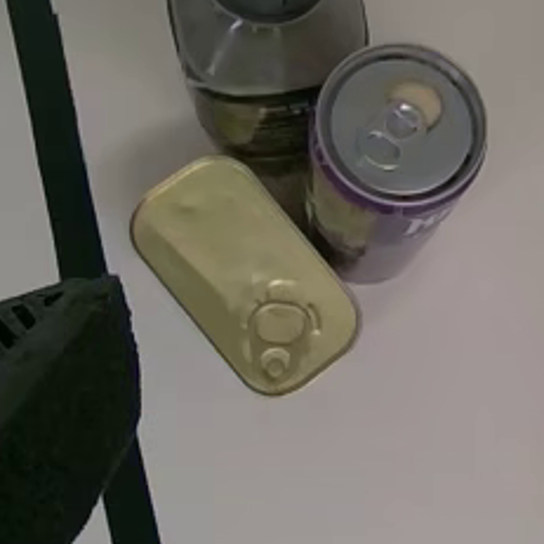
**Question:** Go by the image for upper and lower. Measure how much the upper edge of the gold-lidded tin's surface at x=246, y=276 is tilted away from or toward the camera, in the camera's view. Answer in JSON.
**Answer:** {"direction": "away", "degrees": 7}

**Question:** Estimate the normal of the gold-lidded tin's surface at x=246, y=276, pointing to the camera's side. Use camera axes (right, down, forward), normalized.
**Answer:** (-0.05, -0.13, -0.99)

